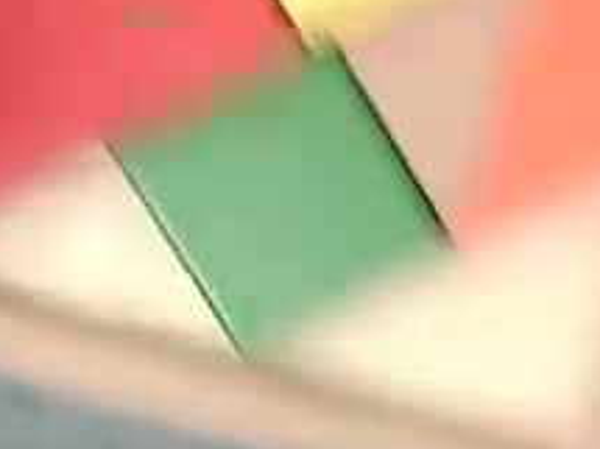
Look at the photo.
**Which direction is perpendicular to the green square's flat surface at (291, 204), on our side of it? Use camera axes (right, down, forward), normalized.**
x=-0.28, y=0.11, z=-0.95

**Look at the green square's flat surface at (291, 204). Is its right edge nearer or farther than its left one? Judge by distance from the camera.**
nearer

